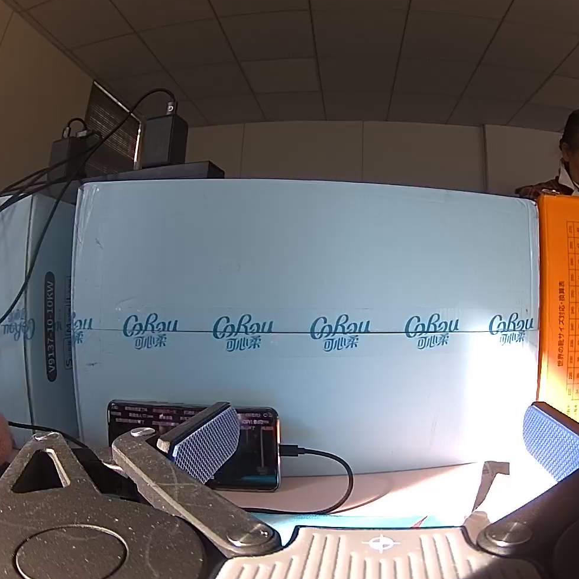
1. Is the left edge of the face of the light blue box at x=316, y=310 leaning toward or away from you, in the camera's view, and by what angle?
toward by 5°
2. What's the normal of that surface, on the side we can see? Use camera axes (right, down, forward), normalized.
[0.03, -0.05, -1.00]
